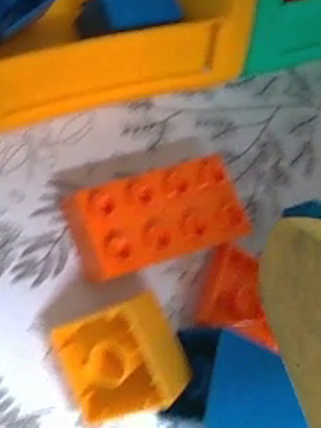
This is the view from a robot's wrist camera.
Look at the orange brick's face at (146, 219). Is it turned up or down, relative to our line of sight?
up
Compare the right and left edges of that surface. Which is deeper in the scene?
right
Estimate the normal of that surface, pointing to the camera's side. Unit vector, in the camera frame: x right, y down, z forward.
(0.43, -0.22, -0.88)
